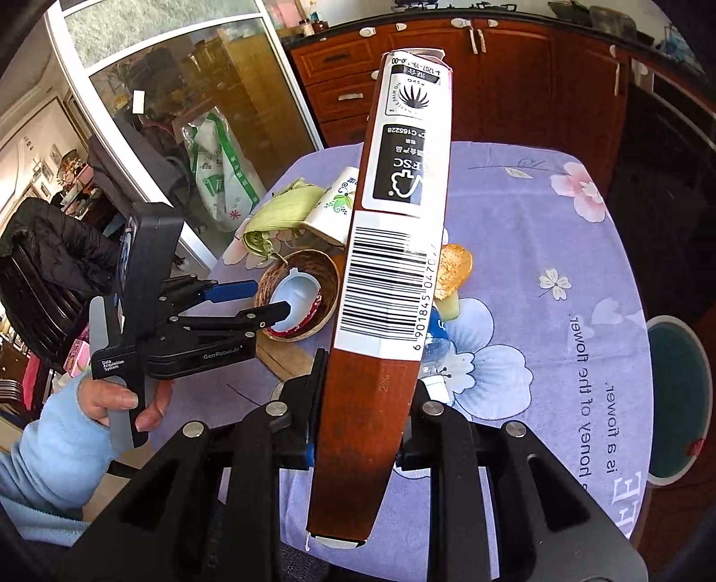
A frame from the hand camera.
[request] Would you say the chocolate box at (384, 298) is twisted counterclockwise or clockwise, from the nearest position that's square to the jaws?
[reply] clockwise
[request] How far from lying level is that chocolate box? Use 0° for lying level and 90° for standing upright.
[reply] 34°
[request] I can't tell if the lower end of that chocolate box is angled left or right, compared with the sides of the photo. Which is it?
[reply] left
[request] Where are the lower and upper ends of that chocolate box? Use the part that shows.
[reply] (333, 545) and (416, 47)
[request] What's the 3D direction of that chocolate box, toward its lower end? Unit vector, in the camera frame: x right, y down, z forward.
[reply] [-0.16, 0.99, 0.05]
